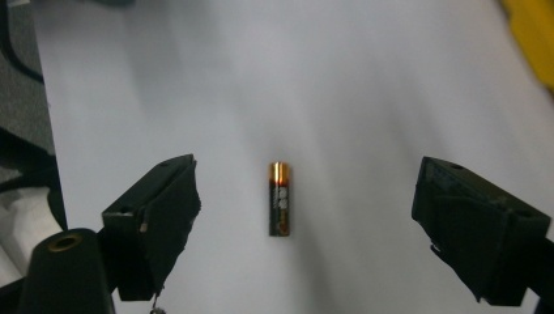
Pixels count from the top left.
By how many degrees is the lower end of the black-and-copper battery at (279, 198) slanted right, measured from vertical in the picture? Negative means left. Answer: 1
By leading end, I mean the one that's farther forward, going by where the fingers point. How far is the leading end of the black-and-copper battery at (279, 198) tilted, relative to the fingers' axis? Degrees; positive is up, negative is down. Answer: 60
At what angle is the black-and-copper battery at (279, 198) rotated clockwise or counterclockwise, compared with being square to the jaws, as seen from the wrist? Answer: Counterclockwise by 2°
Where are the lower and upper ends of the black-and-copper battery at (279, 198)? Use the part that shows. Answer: (280, 236) and (278, 162)
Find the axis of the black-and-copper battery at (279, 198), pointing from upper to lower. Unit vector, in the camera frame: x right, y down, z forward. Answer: [0.02, 0.98, -0.20]
